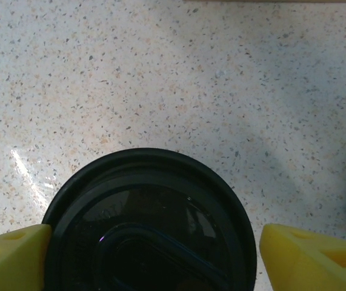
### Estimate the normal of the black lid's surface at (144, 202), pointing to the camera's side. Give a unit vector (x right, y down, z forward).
(0.08, -0.05, -1.00)

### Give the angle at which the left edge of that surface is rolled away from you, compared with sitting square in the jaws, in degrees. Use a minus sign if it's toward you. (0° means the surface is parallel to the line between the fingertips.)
0

